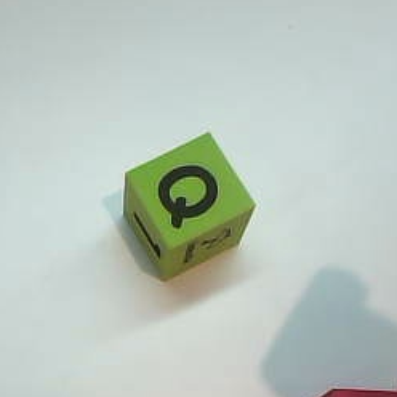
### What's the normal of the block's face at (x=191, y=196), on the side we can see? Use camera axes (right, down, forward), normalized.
[0.10, -0.43, -0.90]

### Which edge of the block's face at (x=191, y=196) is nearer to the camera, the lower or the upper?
Lower

